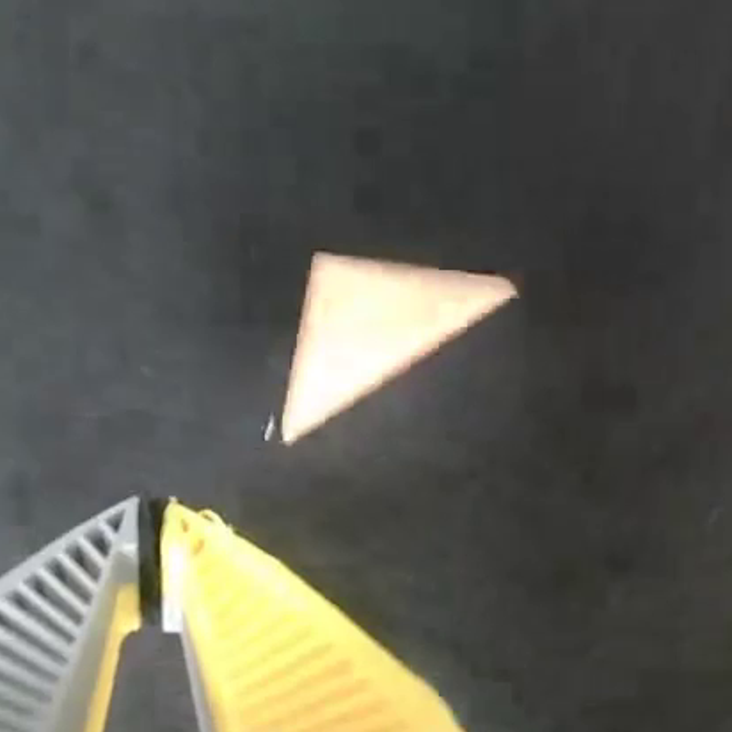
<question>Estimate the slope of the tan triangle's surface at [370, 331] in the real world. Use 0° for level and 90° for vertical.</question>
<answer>0°</answer>
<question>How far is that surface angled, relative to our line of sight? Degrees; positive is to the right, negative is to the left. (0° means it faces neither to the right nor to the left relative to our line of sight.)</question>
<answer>13</answer>
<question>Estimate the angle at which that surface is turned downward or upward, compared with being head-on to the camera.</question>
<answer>20° down</answer>
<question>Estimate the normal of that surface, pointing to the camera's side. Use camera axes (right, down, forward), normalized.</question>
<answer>[0.21, 0.38, -0.90]</answer>
